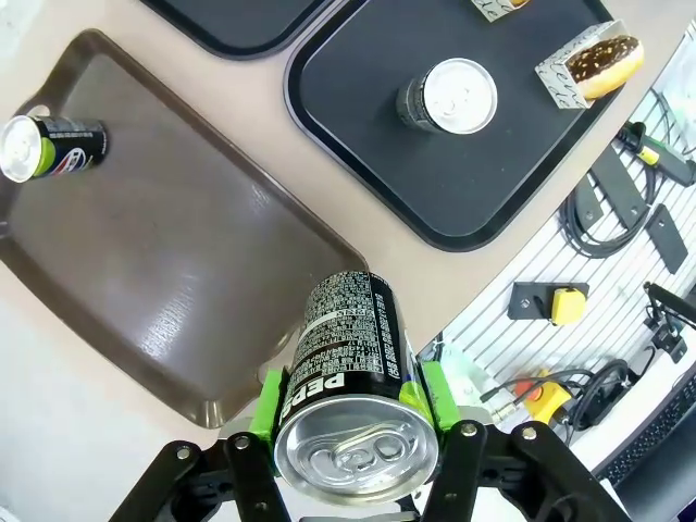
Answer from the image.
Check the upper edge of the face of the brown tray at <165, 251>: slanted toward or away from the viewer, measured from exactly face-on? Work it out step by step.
Normal (right, down, forward): (0.07, 0.33, -0.94)
Result: toward the viewer
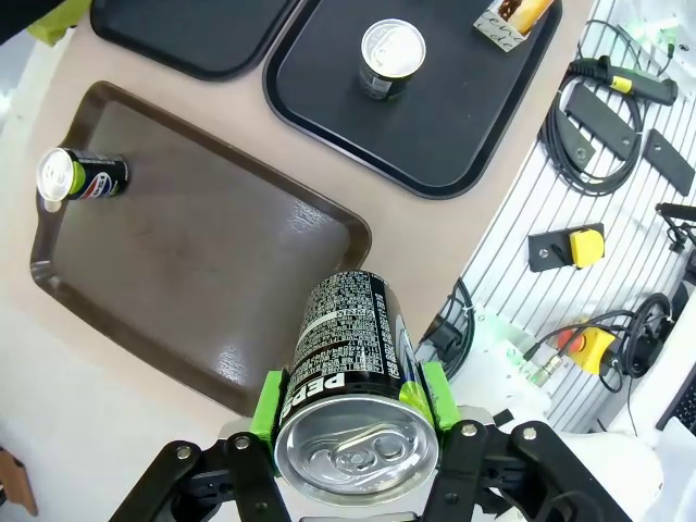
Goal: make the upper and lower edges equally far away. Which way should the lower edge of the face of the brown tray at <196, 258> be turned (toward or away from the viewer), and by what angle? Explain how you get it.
Normal (right, down, forward): (0.02, 0.23, -0.97)
Result: turn it toward the viewer by 14°
